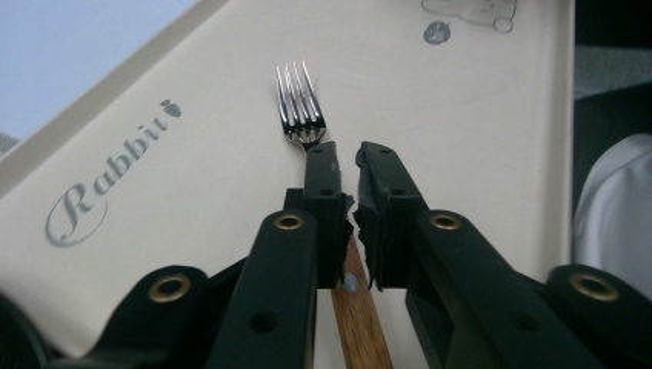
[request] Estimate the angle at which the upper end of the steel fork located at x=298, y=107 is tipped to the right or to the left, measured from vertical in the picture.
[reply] Left by 17°
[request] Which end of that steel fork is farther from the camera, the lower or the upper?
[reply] Upper
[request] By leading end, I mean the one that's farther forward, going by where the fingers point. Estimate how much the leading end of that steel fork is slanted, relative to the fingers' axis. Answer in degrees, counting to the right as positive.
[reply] -17
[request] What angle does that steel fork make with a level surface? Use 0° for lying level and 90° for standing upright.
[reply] 1°
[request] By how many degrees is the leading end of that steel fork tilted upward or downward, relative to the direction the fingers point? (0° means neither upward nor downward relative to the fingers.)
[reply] Up by 35°
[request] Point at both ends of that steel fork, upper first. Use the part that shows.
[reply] x=285, y=64 and x=311, y=148
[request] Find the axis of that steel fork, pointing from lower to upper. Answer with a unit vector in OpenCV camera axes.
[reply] [-0.24, -0.77, 0.59]
